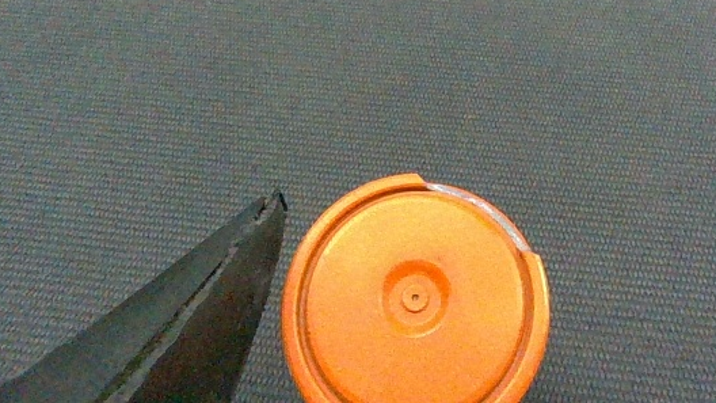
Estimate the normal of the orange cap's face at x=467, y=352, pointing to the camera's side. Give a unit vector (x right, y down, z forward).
x=-0.12, y=-0.31, z=-0.94

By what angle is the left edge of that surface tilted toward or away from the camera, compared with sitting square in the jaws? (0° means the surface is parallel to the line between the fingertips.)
toward the camera by 1 degree

